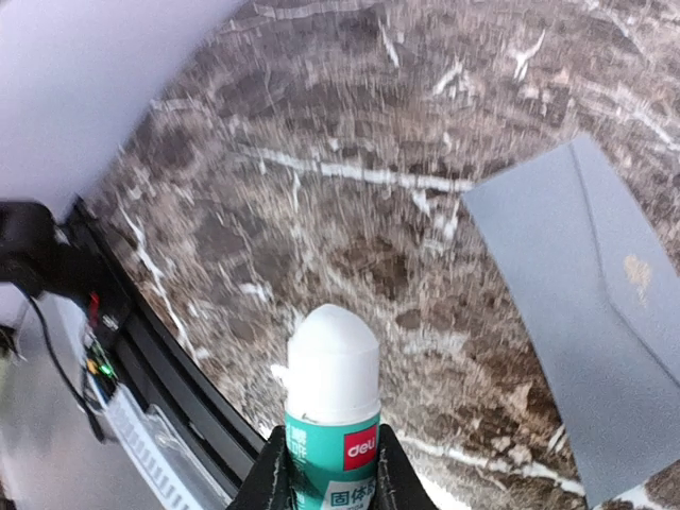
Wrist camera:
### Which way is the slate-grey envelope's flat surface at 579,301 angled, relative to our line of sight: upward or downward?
Up

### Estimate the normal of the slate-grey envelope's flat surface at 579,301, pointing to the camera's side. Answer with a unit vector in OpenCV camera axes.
(-0.38, -0.34, -0.86)

